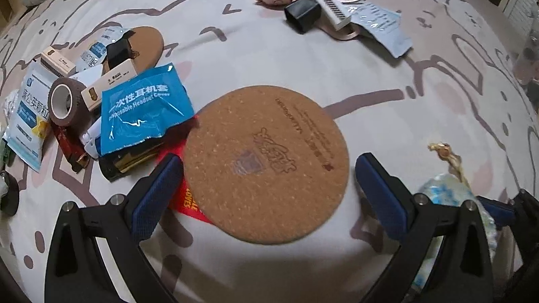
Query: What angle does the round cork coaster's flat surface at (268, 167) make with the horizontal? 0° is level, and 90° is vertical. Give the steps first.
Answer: Normal (right, down, forward): [0.12, -0.33, -0.93]
Up: [0.05, -0.34, -0.94]
Result: 5 degrees
